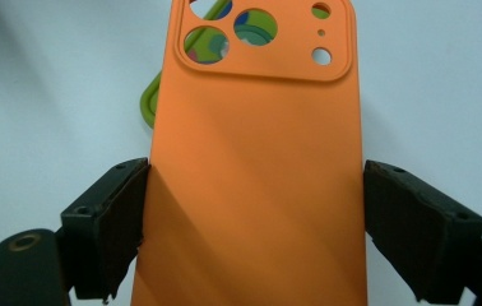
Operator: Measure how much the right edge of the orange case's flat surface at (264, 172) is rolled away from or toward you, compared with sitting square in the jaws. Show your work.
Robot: Normal (right, down, forward): (0.05, -0.16, -0.99)
Line between the fingertips: (1.00, 0.01, 0.06)
Result: 0 deg
